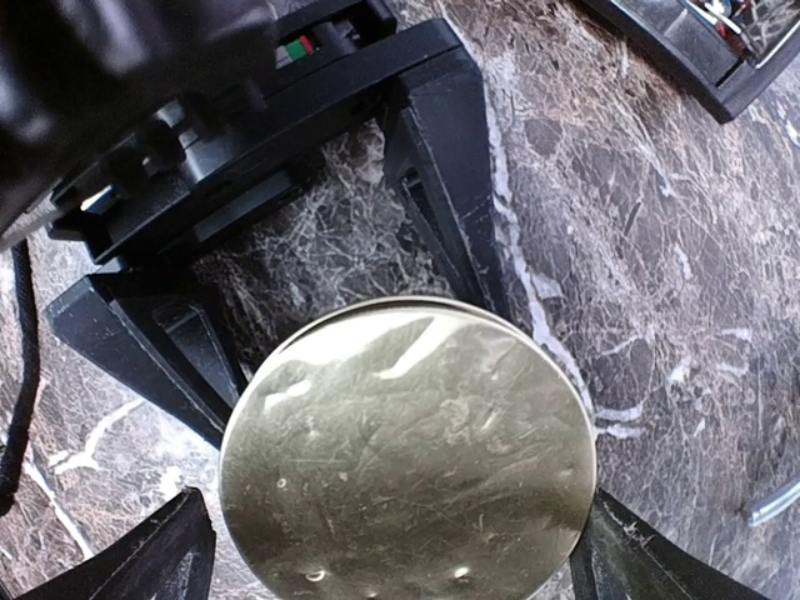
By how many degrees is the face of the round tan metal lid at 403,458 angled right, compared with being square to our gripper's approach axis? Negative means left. 1
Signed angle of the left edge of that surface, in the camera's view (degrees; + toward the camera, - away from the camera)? 3
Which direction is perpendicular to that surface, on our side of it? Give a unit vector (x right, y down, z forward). (0.03, 0.02, -1.00)
